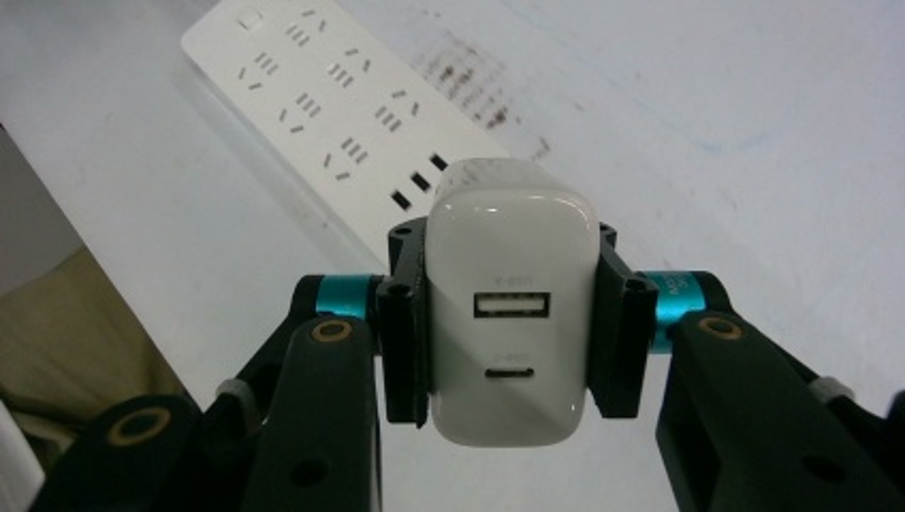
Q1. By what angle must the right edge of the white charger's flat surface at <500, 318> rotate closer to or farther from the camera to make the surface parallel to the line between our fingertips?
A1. Turn it farther from the camera by 1°.

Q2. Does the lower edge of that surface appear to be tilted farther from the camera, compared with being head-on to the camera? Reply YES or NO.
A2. YES

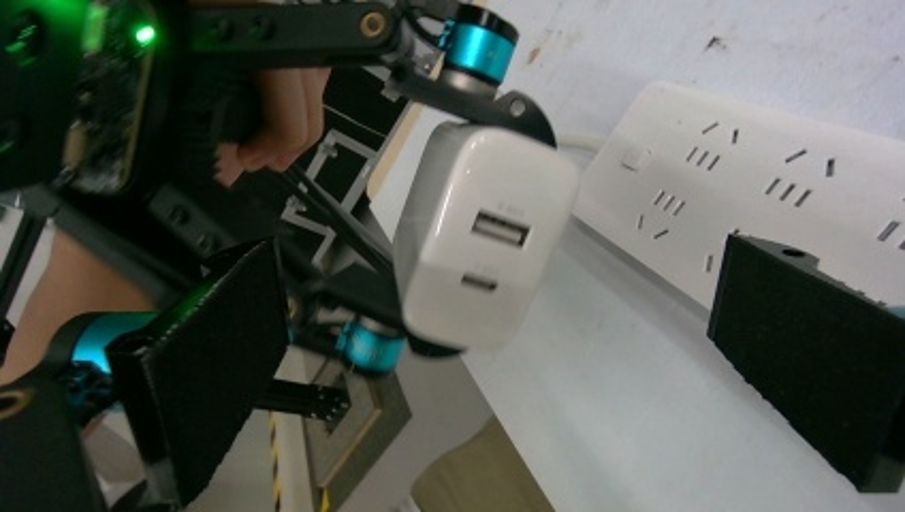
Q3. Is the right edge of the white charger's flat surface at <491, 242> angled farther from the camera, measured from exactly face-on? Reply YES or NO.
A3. YES

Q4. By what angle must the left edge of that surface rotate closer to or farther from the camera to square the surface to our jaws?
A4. Turn it farther from the camera by 6°.

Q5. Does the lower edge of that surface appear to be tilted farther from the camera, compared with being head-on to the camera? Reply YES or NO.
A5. YES

